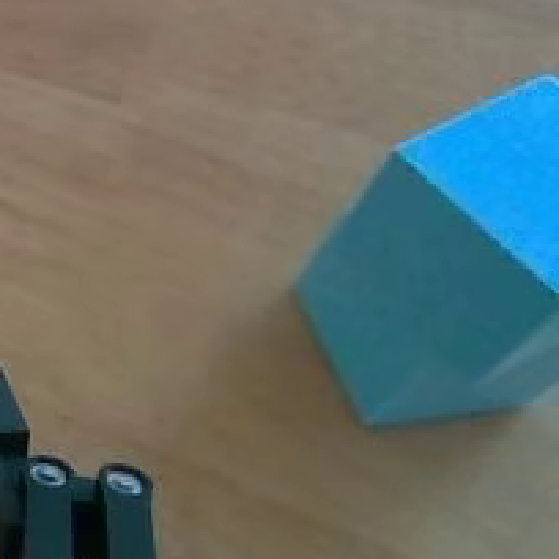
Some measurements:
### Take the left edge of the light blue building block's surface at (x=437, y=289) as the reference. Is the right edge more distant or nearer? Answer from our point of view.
nearer

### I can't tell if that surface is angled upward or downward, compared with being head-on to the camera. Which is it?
downward

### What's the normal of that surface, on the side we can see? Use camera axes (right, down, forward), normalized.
[-0.77, 0.42, -0.48]

